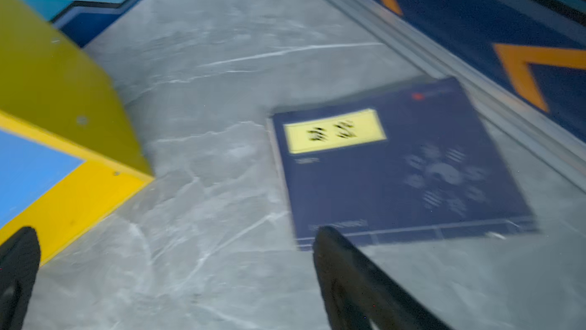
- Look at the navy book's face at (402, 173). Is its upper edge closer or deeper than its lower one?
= Deeper.
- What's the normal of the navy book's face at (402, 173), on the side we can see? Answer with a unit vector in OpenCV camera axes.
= (-0.05, -0.16, -0.99)
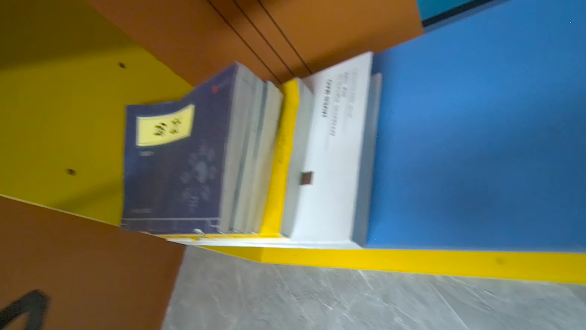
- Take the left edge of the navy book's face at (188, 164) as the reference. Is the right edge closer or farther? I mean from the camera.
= Closer.
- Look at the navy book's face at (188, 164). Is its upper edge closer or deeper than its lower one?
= Deeper.
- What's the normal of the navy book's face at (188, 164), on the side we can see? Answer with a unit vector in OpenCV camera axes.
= (-0.66, -0.28, -0.69)
